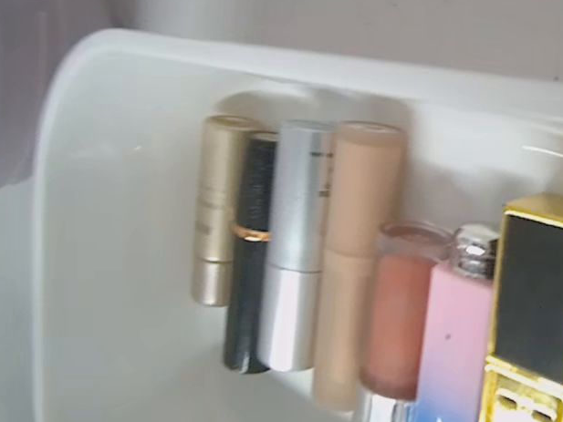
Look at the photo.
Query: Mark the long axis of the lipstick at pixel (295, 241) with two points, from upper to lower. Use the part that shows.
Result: (306, 120) and (284, 370)
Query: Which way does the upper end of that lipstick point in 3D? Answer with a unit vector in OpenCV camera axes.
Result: [0.08, -0.97, -0.25]
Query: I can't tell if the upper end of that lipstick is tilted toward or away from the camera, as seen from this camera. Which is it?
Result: Toward.
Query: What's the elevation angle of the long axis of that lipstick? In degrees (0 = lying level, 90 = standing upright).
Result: 1°.
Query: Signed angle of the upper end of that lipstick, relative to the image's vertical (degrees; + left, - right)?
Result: -5
